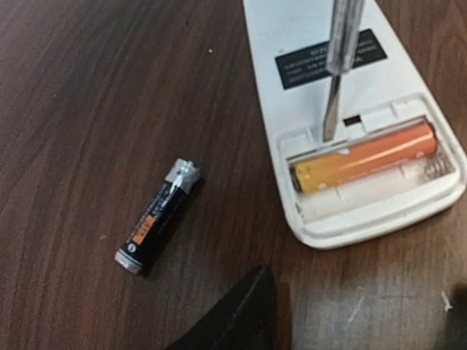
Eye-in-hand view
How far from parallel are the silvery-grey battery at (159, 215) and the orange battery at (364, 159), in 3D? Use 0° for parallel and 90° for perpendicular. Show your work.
Ends: upper (192, 163); lower (128, 270)
Axis, lower to upper (right, down, forward): [0.51, -0.83, 0.23]
Other ends: right (435, 134); left (293, 182)
Other axis, left to right: [0.94, -0.29, -0.18]
Result: 47 degrees
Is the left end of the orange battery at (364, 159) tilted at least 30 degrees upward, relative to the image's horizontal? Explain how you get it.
Ends: left (293, 182); right (435, 134)
Result: no
